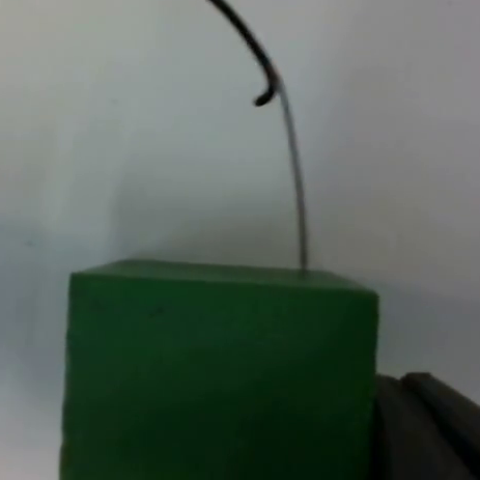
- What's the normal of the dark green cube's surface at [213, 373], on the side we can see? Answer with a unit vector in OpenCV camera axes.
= x=0.04, y=-0.01, z=-1.00
